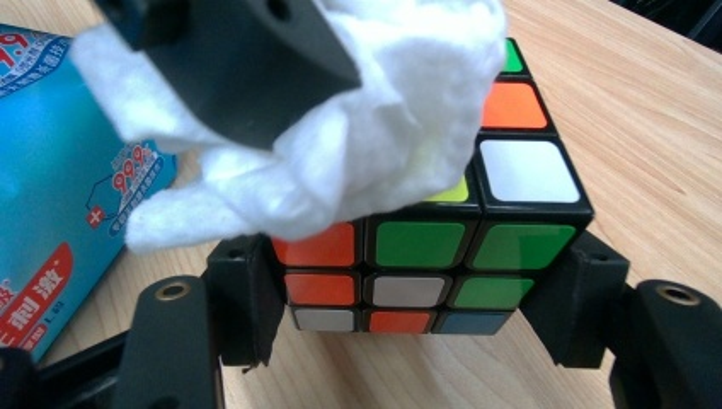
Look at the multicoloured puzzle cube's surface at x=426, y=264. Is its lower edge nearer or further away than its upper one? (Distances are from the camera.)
Further away
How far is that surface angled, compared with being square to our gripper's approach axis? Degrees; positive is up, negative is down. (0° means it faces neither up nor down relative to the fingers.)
-31
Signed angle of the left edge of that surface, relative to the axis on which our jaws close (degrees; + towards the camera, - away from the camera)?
-2
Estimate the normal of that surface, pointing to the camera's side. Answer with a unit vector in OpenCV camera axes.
[-0.03, 0.75, -0.66]
